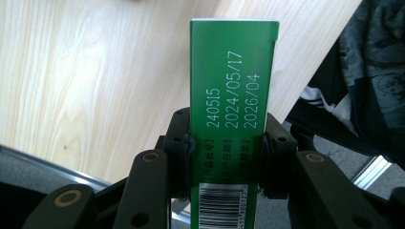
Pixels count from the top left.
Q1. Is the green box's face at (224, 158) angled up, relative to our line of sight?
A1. No.

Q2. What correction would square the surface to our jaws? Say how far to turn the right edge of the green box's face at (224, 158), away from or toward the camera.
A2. Turn it 2 degrees away from the camera.

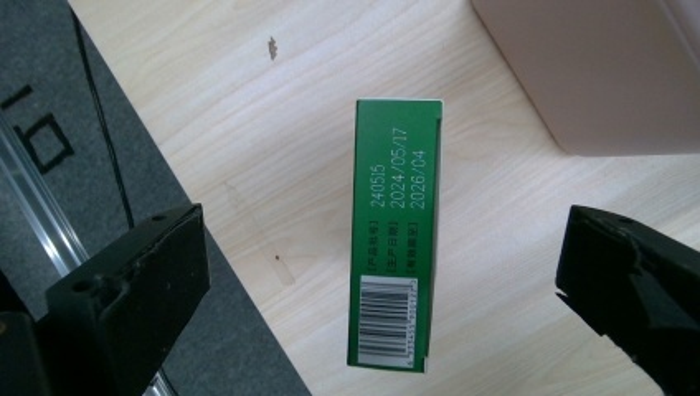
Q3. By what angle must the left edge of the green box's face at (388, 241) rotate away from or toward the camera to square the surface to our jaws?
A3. Turn it 5 degrees toward the camera.

